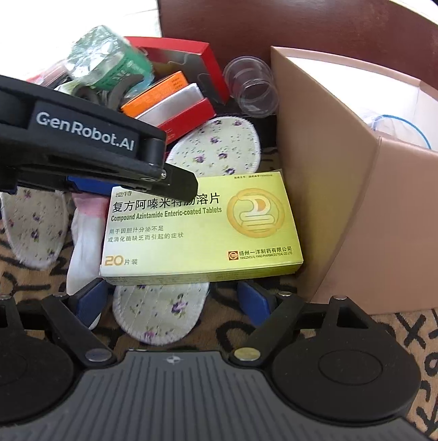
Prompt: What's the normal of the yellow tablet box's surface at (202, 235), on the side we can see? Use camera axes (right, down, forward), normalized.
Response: x=0.00, y=-0.49, z=-0.87

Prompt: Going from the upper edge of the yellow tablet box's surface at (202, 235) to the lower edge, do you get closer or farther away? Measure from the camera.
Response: Closer.

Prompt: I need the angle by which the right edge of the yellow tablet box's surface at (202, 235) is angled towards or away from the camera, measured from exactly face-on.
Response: Towards by 3°.

